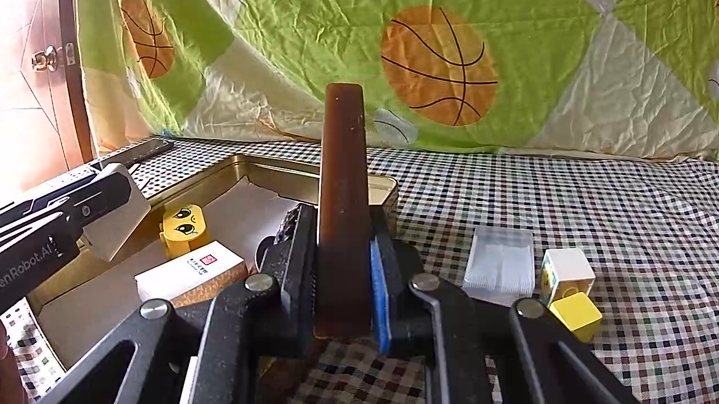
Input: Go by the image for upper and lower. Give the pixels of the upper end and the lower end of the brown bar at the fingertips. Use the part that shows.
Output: 348,83 and 338,338
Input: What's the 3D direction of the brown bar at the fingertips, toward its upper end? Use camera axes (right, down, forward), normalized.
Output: [0.01, -0.91, 0.41]
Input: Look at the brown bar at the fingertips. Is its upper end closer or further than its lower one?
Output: Further.
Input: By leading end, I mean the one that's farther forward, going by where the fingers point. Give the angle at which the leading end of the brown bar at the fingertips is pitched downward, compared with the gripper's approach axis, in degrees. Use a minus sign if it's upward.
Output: -38
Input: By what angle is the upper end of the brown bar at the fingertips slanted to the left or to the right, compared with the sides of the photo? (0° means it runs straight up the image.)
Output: 2° to the right.
